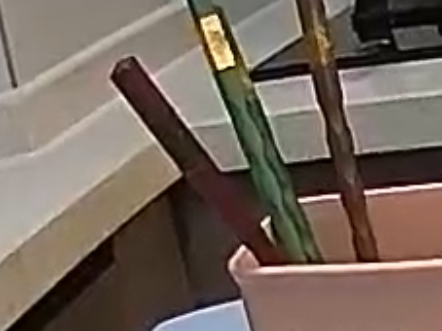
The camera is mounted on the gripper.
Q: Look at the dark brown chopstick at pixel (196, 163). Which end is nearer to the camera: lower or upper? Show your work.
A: Ends: lower (278, 263); upper (117, 63)
Axis, upper to lower (right, down, forward): (0.57, 0.70, 0.43)
Result: Upper.
